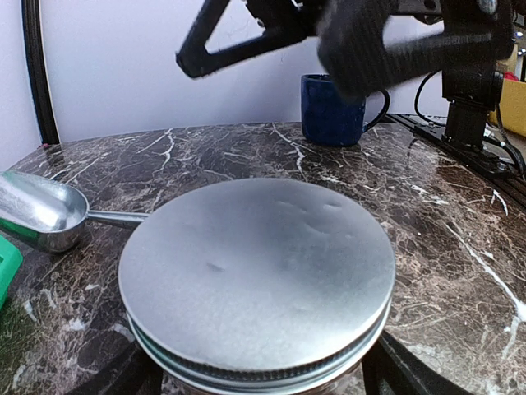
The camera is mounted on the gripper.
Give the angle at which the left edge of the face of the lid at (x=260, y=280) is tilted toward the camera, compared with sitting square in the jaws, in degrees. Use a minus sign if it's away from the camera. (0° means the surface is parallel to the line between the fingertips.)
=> 0
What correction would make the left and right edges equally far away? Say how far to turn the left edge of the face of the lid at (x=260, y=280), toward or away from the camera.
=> Turn it toward the camera by 1°.
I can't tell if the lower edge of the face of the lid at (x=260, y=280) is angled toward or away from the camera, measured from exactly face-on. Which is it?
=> Toward the camera.
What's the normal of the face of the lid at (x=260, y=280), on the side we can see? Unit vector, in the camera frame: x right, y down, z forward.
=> x=-0.01, y=-0.82, z=-0.57
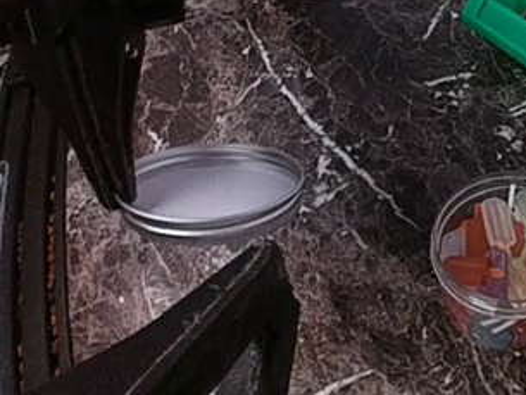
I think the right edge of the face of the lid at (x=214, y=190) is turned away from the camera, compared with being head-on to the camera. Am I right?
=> No.
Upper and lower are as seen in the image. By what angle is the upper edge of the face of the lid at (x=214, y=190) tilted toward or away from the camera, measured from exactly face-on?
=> Away from the camera by 62°.
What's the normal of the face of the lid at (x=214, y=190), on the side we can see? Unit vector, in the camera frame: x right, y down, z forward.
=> x=-0.15, y=-0.86, z=-0.49
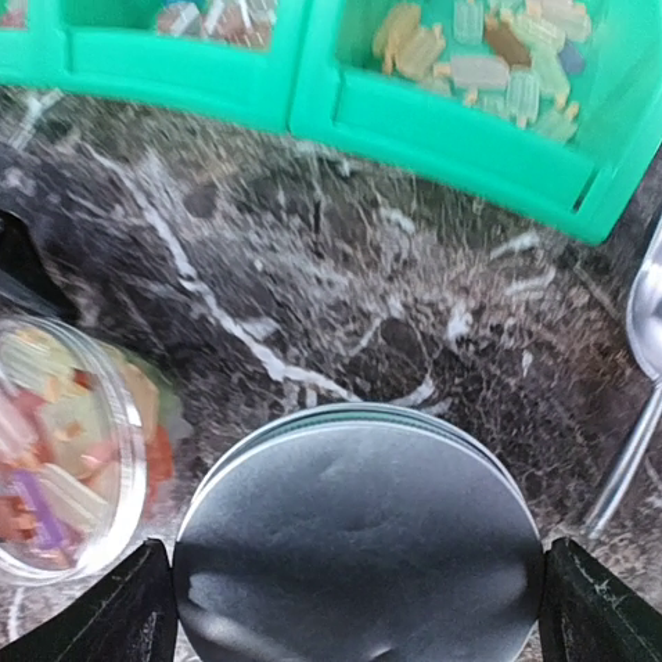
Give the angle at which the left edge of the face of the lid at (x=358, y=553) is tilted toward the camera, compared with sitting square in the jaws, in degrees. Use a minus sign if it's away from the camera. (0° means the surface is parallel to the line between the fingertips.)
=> 0
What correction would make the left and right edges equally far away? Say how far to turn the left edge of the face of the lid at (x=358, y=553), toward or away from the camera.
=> 0°.
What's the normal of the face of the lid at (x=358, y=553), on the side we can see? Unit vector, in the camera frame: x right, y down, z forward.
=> x=-0.06, y=-0.10, z=-0.99
